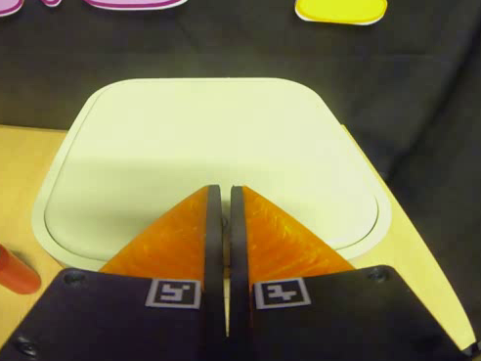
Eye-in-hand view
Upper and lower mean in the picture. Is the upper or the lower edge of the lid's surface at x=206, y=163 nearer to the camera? Lower
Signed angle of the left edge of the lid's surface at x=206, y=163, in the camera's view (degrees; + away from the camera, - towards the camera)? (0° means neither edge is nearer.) -1
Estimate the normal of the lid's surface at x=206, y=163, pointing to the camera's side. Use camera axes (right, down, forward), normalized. (0.08, -0.66, -0.74)
